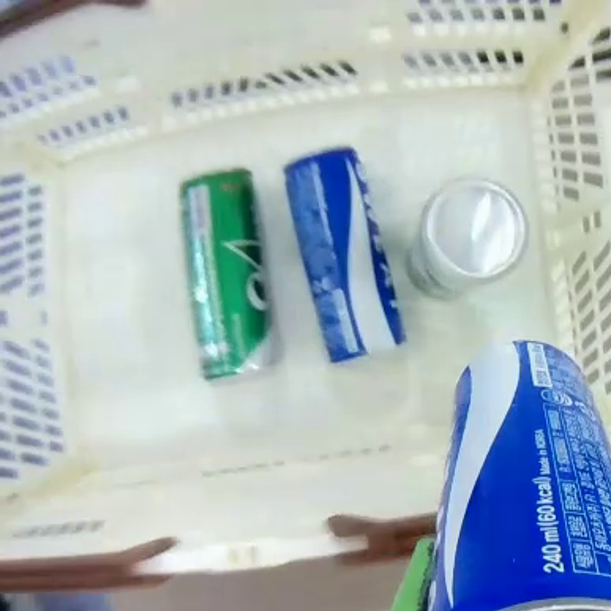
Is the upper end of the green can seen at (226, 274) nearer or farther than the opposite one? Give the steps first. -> Ends: upper (217, 171); lower (241, 375)
Axis, lower to upper (right, down, forward): [-0.15, -0.98, 0.09]
Result: farther
